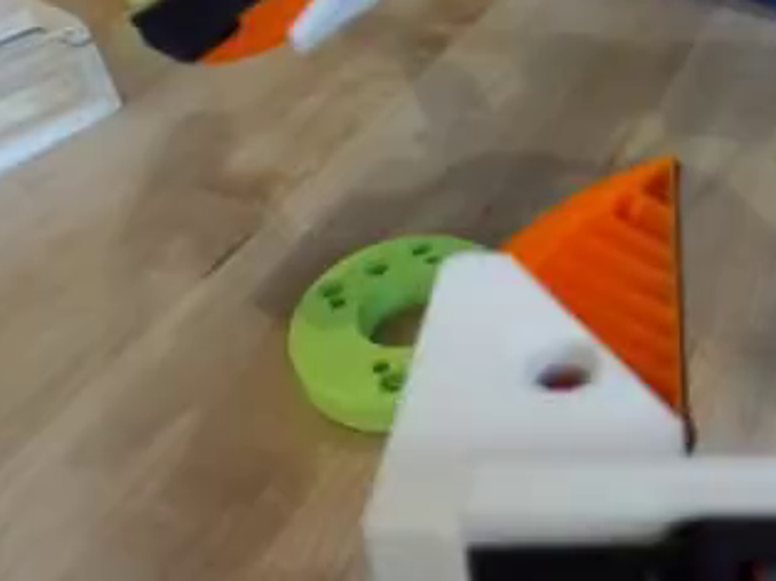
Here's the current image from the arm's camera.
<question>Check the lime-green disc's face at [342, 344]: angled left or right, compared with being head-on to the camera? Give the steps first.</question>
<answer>Normal (right, down, forward): x=-0.21, y=-0.68, z=-0.70
Result: left</answer>
